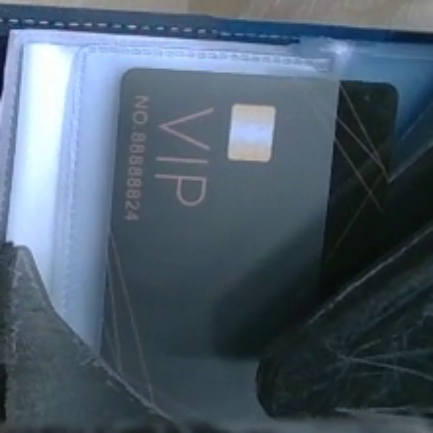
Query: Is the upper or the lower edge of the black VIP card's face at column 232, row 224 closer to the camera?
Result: The upper edge.
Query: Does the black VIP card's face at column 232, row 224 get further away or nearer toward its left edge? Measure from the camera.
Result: Nearer.
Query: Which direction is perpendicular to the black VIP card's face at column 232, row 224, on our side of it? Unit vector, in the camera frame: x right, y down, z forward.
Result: [0.20, 0.17, -0.96]
